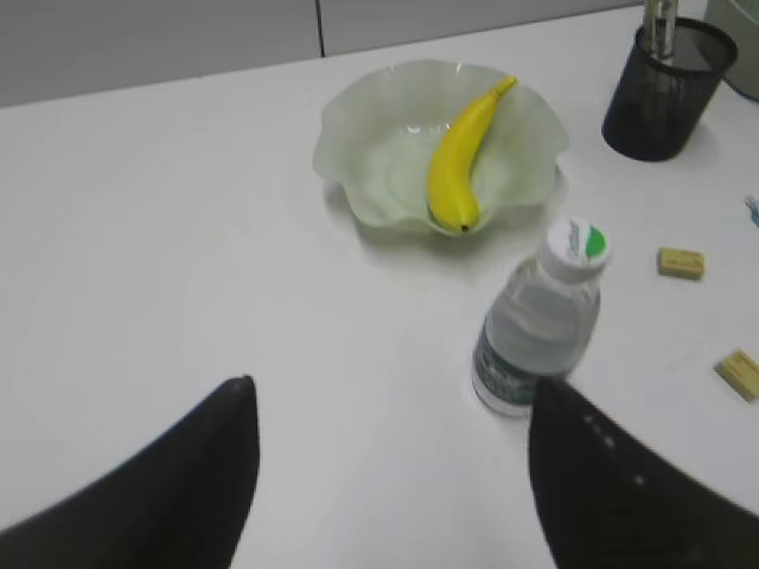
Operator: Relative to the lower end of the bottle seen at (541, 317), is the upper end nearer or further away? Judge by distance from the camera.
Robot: Nearer.
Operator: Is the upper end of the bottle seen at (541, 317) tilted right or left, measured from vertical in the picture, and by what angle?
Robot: 31° right.
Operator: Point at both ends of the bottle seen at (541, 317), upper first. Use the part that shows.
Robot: (595, 226) and (488, 405)
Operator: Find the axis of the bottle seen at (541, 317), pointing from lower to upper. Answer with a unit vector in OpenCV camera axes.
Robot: x=0.15, y=-0.64, z=-0.75
